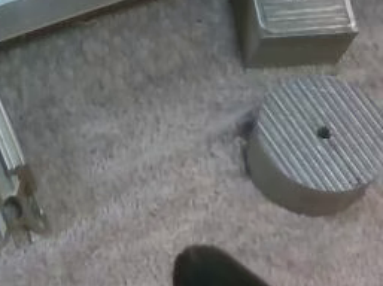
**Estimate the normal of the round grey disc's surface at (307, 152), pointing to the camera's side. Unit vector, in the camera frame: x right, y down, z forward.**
[0.16, -0.36, -0.92]

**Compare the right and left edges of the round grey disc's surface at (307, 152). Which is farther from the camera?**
right

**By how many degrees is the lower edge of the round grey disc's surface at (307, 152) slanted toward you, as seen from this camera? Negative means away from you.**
22

